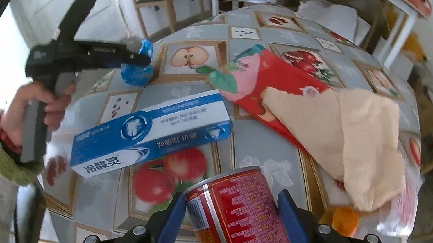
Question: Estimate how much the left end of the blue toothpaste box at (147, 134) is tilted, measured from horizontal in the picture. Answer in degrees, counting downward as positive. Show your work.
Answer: Ends: left (69, 163); right (229, 112)
Result: 18

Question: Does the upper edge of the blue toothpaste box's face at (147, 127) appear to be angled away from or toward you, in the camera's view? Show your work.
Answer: Normal (right, down, forward): x=-0.05, y=-0.57, z=-0.82
Result: Away

